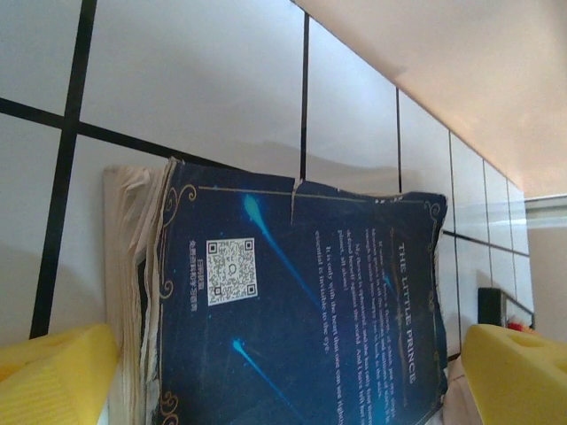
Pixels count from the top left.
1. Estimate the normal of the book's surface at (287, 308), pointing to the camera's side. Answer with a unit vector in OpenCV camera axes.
[0.70, -0.09, -0.70]
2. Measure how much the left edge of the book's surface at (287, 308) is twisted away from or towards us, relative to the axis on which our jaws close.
45° towards.
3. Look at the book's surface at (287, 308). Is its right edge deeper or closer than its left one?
Deeper.
